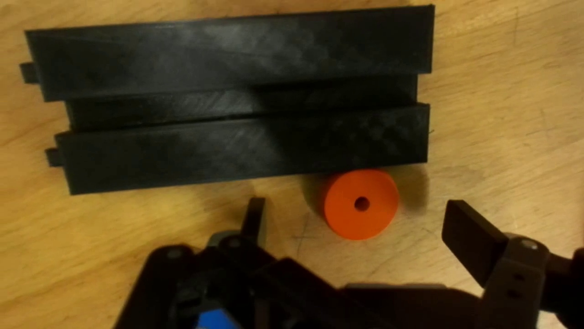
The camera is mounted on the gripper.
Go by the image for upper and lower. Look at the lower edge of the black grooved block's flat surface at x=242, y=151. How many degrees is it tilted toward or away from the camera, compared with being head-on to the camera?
Away by 13°.
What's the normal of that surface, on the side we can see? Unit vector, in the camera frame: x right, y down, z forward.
(0.08, 0.26, -0.96)
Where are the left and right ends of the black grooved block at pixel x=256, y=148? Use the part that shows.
x=59, y=167 and x=430, y=131
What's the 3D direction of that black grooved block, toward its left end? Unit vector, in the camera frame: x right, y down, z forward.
(-0.99, 0.10, -0.06)
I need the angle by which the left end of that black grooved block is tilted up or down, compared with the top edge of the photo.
Down by 6°.
